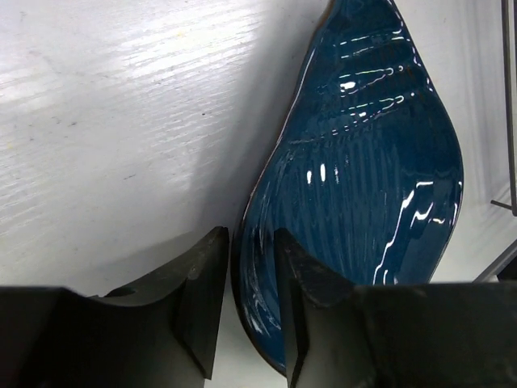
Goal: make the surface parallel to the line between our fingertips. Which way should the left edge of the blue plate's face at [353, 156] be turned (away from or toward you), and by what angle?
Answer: Turn it 24 degrees away from me.
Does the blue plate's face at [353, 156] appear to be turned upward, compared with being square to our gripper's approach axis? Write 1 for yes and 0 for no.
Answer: 1
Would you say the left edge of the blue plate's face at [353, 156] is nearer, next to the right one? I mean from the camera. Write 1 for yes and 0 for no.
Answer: 1
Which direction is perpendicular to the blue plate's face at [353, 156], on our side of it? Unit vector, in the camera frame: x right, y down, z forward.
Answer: [0.40, 0.19, -0.90]
